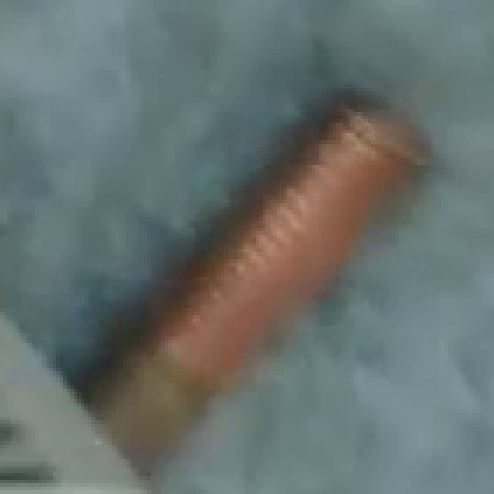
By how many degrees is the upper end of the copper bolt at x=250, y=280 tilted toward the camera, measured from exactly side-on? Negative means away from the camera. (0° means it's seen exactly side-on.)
12
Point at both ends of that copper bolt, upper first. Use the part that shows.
x=392, y=113 and x=111, y=443
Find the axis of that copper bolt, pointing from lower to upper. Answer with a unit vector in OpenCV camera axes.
[0.61, -0.77, -0.20]
